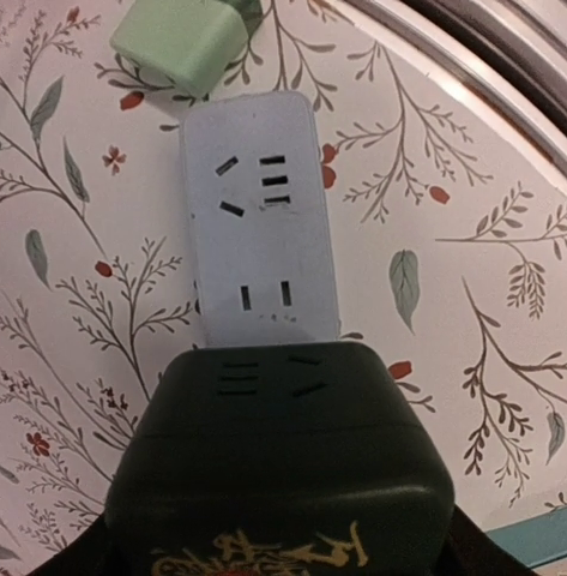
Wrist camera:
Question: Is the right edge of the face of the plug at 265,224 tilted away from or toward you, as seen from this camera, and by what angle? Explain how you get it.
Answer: Normal (right, down, forward): x=-0.05, y=0.11, z=-0.99
Result: 6° toward.

